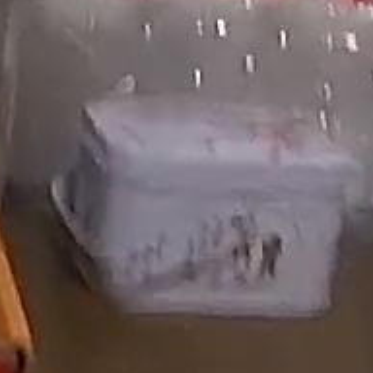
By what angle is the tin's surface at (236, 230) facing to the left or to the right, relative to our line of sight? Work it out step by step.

Normal (right, down, forward): x=0.29, y=0.28, z=-0.92
Result: to the right by 20°

